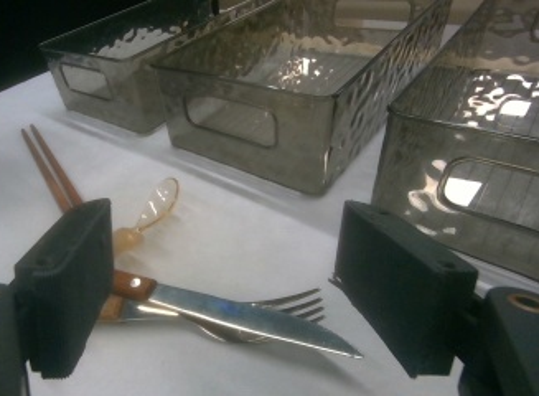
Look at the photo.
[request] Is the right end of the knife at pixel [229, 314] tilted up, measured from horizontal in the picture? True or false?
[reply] false
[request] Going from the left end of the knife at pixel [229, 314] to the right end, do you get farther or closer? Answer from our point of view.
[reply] closer
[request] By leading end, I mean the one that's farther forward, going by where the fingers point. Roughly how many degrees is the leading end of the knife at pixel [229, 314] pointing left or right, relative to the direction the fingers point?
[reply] 69° left
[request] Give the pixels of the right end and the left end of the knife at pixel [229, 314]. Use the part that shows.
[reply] [362, 348] and [111, 282]
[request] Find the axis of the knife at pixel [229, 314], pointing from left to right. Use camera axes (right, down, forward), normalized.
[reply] (0.98, 0.16, -0.11)
